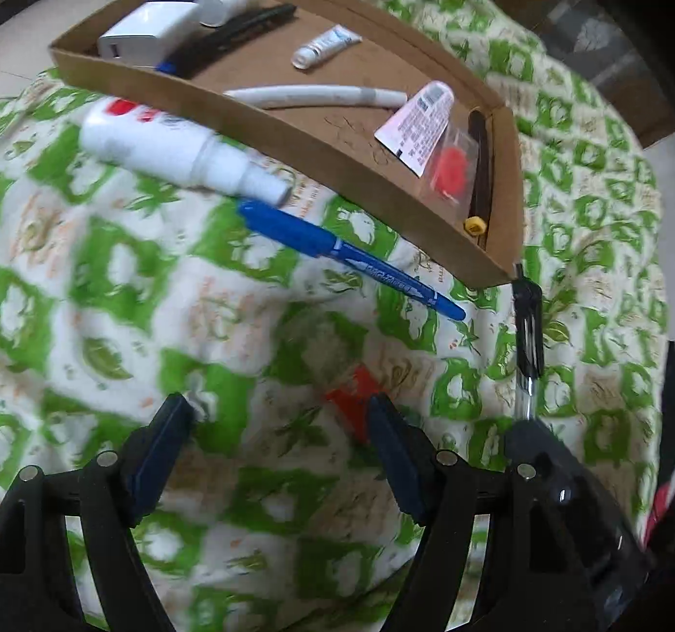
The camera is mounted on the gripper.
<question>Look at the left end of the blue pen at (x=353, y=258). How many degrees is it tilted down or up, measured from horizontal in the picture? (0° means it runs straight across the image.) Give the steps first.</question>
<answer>Ends: left (x=237, y=209); right (x=465, y=316)
Result: Up by 25°.</answer>
